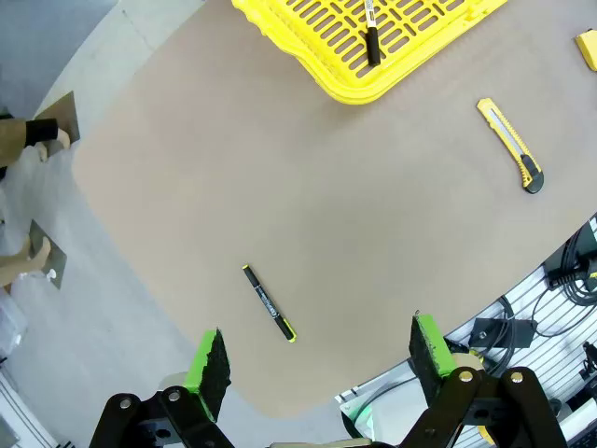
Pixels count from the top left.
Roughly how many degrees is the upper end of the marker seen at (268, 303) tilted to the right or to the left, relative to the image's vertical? 34 degrees left
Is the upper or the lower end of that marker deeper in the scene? lower
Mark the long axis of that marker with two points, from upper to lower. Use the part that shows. (243, 266) and (294, 341)
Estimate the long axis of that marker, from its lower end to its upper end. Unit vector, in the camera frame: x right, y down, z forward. [-0.53, -0.85, -0.09]
